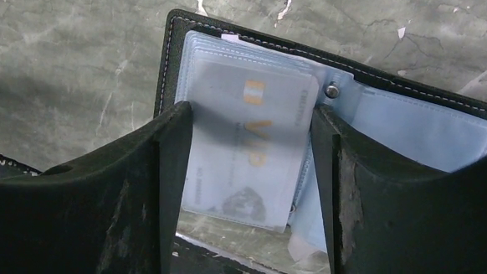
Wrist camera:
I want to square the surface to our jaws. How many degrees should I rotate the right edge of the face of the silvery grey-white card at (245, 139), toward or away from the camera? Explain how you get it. Normal (right, down, forward): x=-0.22, y=0.55, z=-0.80
Line between the fingertips: x=1.00, y=0.01, z=-0.06
Result: Turn it 9 degrees away from the camera
